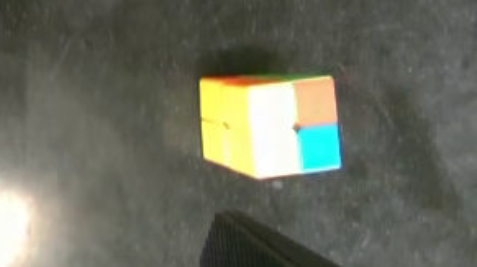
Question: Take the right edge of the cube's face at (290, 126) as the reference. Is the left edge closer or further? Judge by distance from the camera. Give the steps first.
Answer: Normal (right, down, forward): x=0.56, y=0.14, z=-0.82
Result: closer

